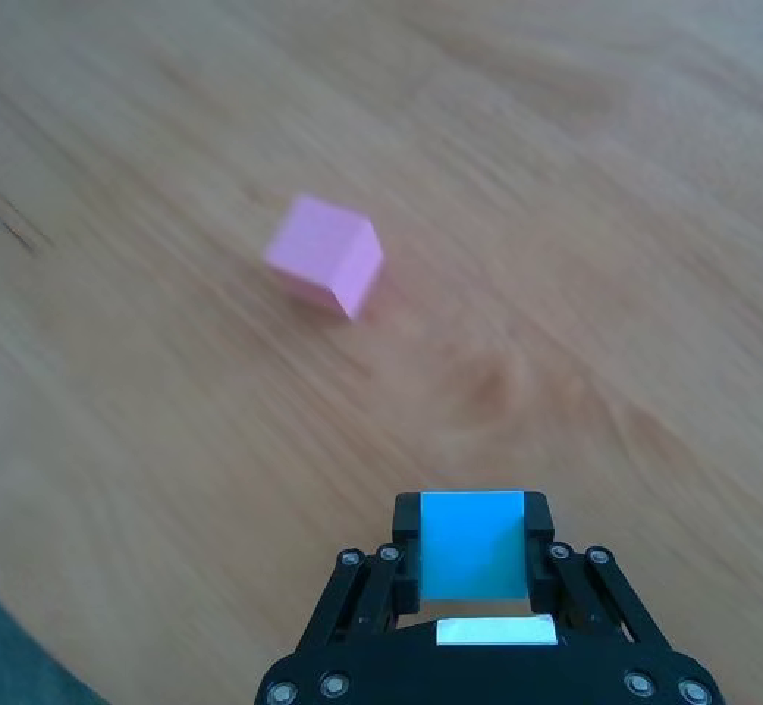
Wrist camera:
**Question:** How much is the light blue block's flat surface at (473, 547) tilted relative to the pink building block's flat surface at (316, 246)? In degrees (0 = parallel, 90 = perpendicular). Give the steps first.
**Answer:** Normal (right, down, forward): (-0.15, -0.31, -0.94)
Other normal: (-0.17, -0.29, -0.94)
Result: 2°

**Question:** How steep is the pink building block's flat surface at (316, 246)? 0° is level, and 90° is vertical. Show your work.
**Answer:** Normal (right, down, forward): (-0.17, -0.29, -0.94)
Up: (-0.17, -0.29, -0.94)
Result: 0°

